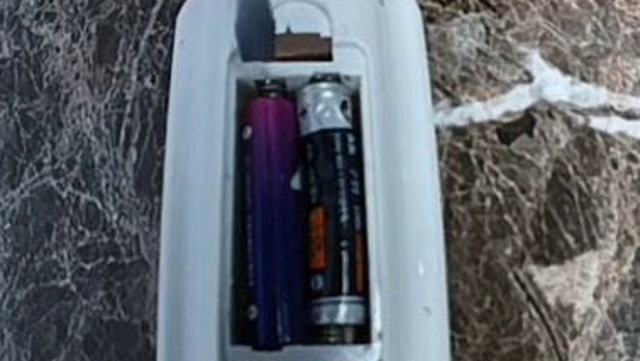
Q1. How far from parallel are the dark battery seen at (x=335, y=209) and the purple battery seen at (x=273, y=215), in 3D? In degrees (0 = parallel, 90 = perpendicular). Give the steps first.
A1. Ends: lower (x=342, y=343); upper (x=327, y=75)
Axis, upper to lower (right, down, forward): (0.05, 0.94, -0.33)
Other ends: upper (x=270, y=82); lower (x=276, y=348)
Other axis, lower to upper: (-0.05, -0.94, 0.33)
Result: 0 degrees

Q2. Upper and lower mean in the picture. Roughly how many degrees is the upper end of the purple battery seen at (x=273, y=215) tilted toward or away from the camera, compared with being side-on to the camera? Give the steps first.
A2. Ends: upper (x=270, y=82); lower (x=276, y=348)
Axis, lower to upper (right, down, forward): (-0.05, -0.94, 0.33)
Result: 17 degrees away from the camera

